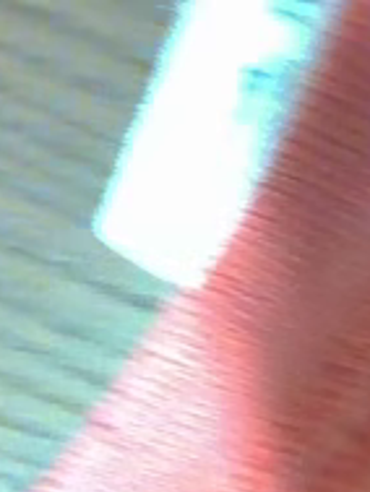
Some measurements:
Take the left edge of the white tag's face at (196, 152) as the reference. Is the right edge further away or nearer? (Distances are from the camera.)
nearer
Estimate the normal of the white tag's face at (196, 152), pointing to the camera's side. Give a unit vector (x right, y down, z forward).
x=-0.37, y=0.19, z=-0.91
